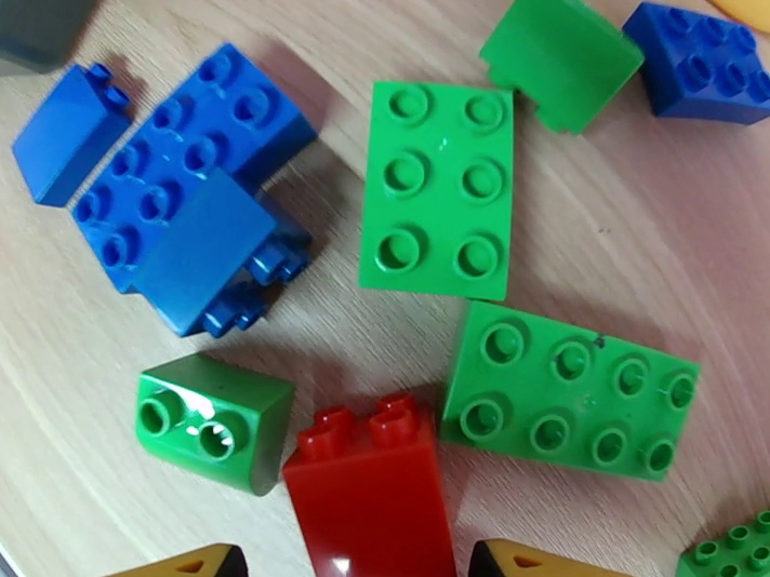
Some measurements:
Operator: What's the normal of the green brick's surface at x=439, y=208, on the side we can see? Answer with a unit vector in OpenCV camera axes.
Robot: (-0.11, 0.04, -0.99)
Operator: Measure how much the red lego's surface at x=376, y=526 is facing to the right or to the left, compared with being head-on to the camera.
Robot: To the left by 5°.
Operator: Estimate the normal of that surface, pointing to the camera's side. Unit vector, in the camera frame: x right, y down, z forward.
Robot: (-0.06, 0.01, -1.00)
